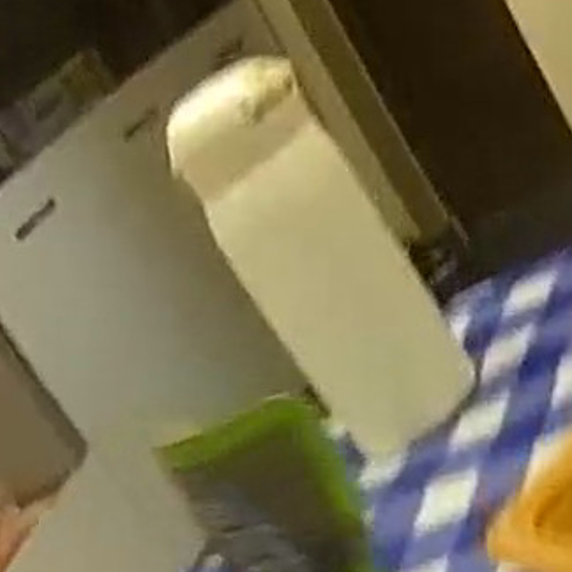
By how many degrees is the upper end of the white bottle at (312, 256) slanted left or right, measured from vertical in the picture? 31 degrees left
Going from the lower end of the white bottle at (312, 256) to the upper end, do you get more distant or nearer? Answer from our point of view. Nearer
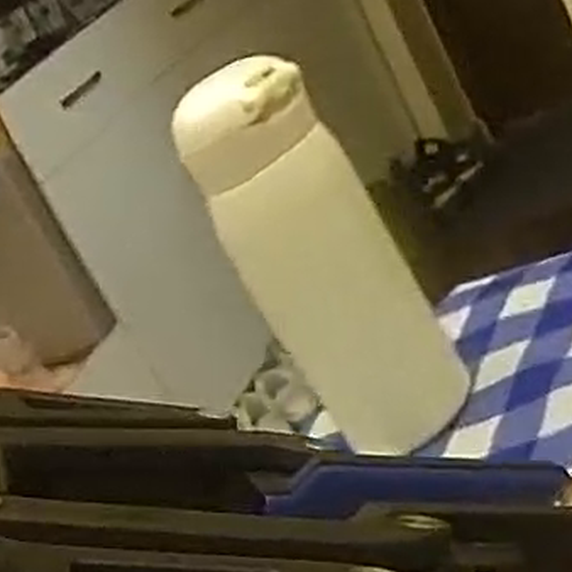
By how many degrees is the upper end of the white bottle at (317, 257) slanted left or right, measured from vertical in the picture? 28 degrees left
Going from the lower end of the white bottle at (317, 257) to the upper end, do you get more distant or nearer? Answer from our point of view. Nearer
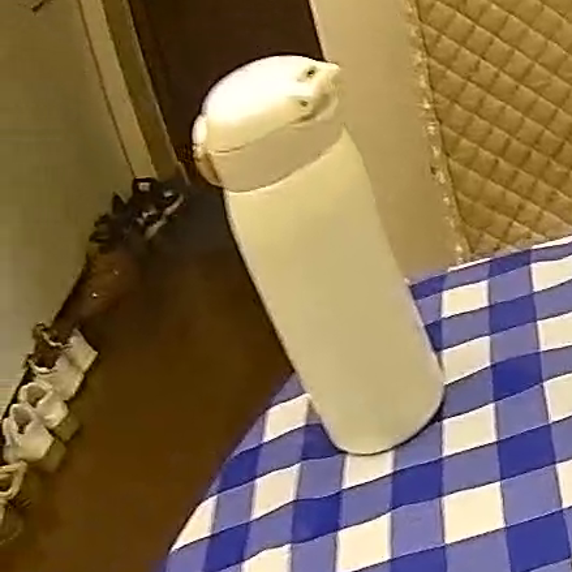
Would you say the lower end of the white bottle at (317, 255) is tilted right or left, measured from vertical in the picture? Right
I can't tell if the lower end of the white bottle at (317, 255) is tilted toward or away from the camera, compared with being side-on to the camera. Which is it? Away from the camera
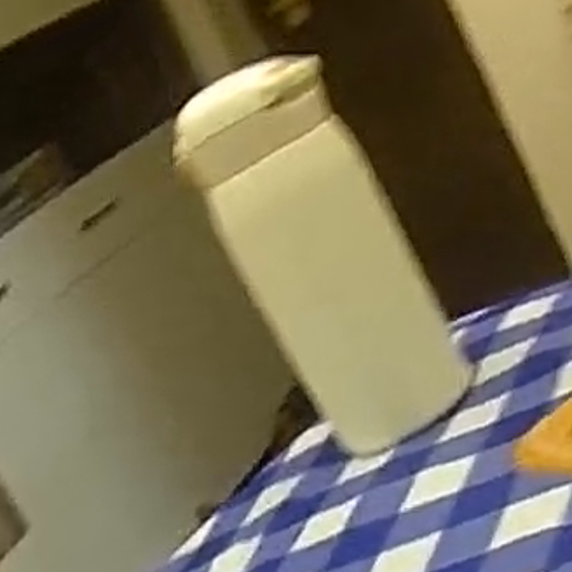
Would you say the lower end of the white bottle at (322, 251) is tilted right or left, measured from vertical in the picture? Right
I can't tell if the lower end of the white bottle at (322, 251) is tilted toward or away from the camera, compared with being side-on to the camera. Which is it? Away from the camera
